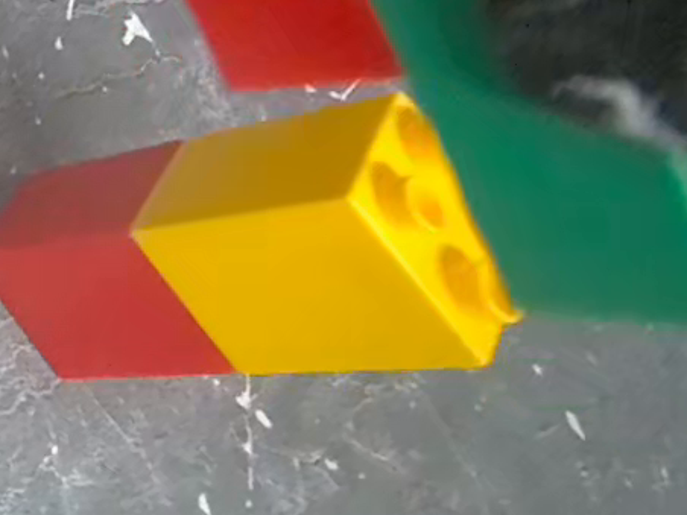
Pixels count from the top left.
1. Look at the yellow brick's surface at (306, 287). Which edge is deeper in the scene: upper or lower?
The lower edge
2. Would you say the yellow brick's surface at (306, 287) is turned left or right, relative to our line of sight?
Left
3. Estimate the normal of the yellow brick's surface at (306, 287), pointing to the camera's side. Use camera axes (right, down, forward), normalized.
x=-0.28, y=0.61, z=-0.74
